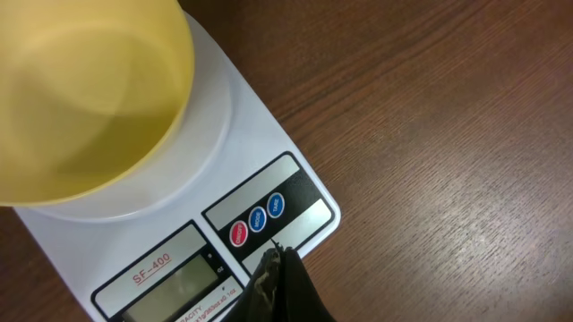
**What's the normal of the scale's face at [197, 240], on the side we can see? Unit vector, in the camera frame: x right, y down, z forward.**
x=0.21, y=-0.12, z=-0.97

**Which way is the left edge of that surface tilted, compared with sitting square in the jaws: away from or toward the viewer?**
Toward the viewer

